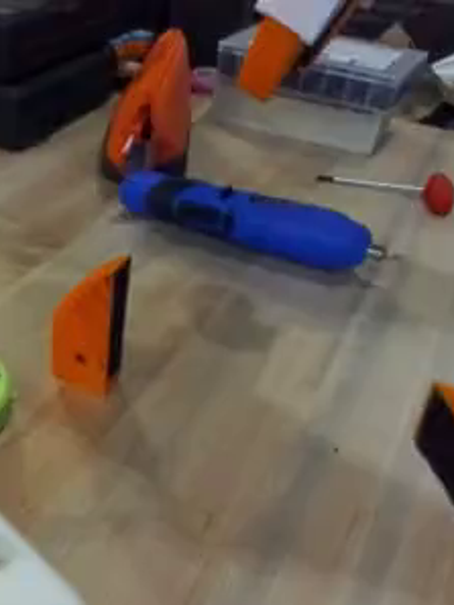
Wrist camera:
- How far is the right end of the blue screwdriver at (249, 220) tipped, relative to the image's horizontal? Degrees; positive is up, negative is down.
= -16
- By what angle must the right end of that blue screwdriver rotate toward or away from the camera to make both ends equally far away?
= turn it away from the camera by 16°
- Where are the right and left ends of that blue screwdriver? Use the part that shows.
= (383, 259) and (121, 183)
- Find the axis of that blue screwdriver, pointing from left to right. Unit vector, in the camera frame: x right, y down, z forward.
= (0.91, 0.32, -0.26)
